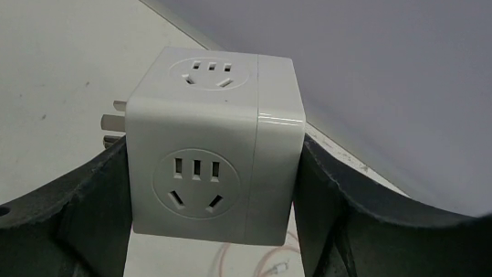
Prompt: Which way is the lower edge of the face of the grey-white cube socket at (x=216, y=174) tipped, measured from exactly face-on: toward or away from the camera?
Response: away

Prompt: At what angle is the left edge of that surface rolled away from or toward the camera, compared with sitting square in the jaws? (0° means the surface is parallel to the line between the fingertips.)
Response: away by 5°

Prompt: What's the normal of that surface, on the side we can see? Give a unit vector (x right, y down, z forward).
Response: x=-0.05, y=0.50, z=-0.86

